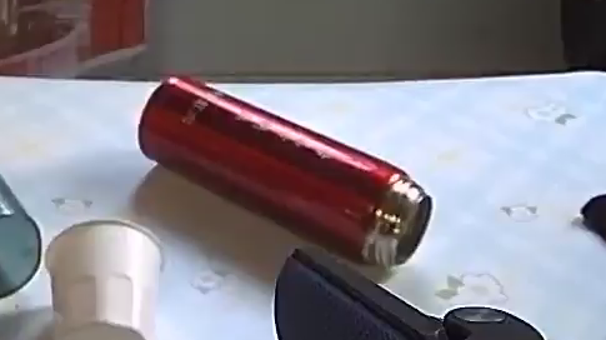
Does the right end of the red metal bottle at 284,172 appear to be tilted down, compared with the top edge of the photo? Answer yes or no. Yes.
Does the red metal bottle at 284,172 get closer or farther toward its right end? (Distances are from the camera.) Closer.
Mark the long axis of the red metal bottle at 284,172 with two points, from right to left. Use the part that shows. 421,237 and 145,105
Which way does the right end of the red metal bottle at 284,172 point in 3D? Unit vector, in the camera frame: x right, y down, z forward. x=0.82, y=0.38, z=-0.43
